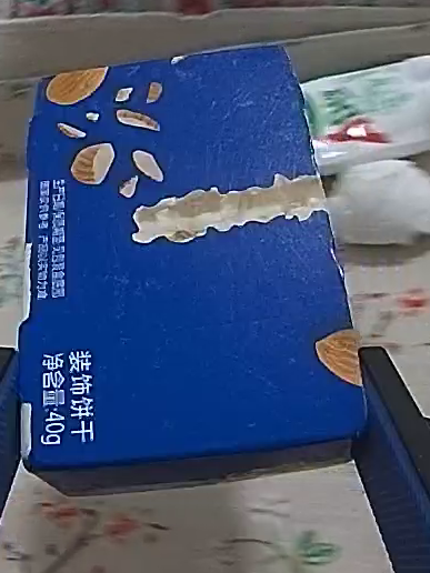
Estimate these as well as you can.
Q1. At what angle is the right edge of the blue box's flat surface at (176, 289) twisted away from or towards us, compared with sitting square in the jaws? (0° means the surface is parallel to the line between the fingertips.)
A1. 4 degrees towards

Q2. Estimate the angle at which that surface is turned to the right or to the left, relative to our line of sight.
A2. 6 degrees left

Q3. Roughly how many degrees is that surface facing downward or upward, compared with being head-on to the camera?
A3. 30 degrees up

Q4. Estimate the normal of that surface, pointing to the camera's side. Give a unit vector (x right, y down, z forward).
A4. (-0.04, -0.50, -0.87)

